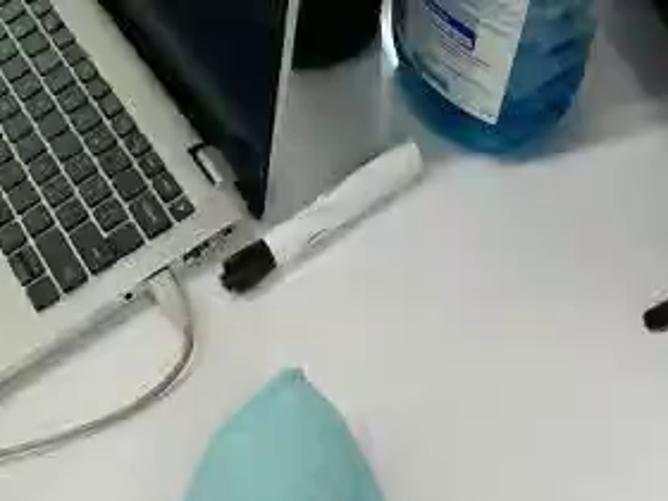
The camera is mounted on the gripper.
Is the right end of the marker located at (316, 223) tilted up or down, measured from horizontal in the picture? up
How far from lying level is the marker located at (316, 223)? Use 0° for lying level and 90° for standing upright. 1°
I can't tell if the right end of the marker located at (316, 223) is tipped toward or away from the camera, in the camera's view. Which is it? away
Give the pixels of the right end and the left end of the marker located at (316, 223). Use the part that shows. (420, 155) and (223, 285)
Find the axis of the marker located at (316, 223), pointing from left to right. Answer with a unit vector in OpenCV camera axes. x=0.83, y=-0.46, z=0.32
